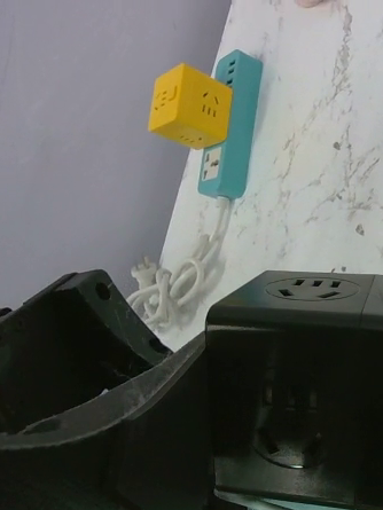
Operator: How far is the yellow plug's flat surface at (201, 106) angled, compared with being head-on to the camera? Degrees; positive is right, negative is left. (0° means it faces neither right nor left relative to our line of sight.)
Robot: 34
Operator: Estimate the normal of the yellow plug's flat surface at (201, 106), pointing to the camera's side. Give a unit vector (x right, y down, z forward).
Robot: [0.52, -0.03, -0.86]
